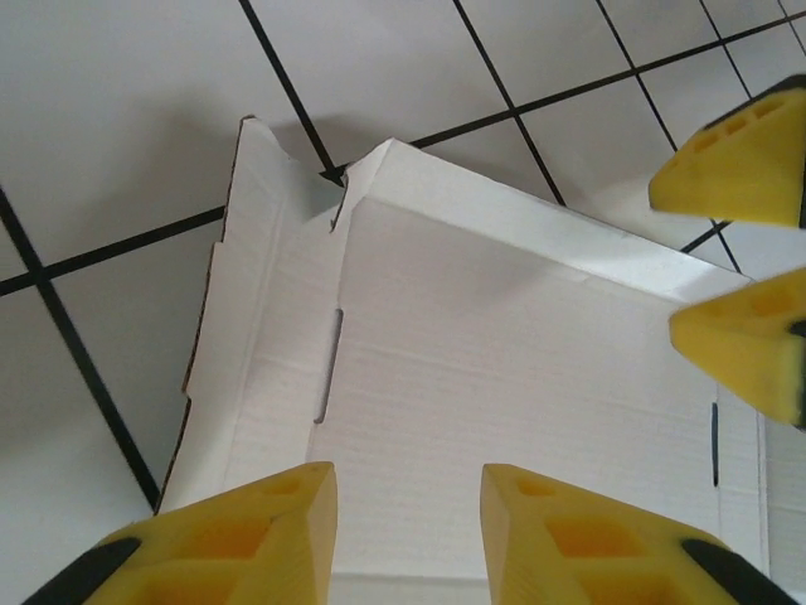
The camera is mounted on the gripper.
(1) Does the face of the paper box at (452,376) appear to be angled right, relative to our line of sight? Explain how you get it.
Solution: Normal (right, down, forward): x=0.41, y=-0.21, z=-0.89
Result: yes
